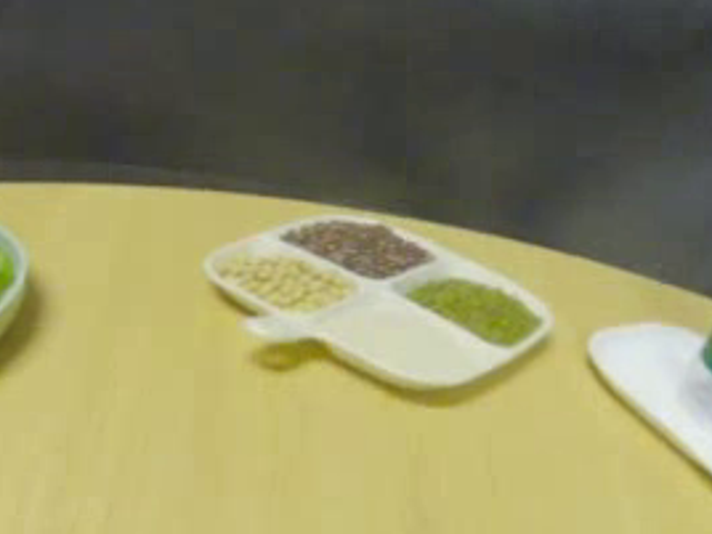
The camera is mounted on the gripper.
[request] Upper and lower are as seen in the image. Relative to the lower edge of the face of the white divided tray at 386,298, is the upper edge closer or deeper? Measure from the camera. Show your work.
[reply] Normal (right, down, forward): (0.17, -0.86, -0.48)
Result: Deeper.
